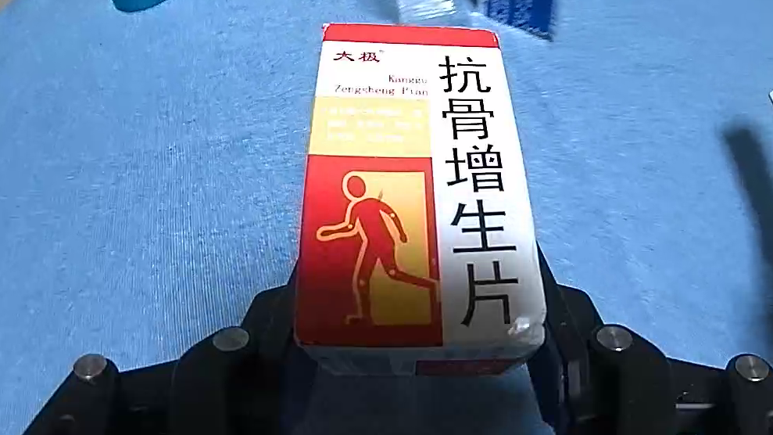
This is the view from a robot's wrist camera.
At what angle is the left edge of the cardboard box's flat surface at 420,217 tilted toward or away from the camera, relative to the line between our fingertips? 4° toward the camera
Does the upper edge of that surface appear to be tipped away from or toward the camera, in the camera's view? away from the camera
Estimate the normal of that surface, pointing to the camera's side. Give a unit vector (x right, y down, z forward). (0.03, -0.44, -0.90)
